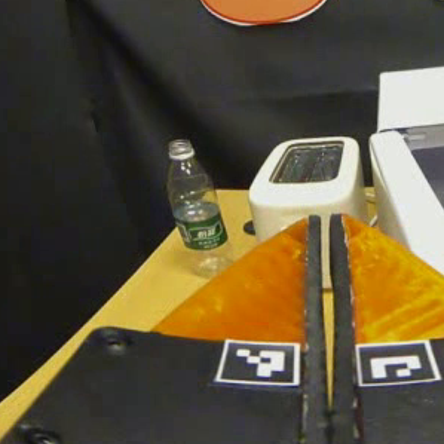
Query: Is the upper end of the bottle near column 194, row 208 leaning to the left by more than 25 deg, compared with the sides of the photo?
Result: no
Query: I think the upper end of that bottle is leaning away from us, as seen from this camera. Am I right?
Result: no
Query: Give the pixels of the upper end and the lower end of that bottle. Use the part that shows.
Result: column 176, row 139 and column 216, row 275
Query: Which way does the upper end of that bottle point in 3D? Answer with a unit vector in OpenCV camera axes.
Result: [-0.20, -0.88, -0.43]
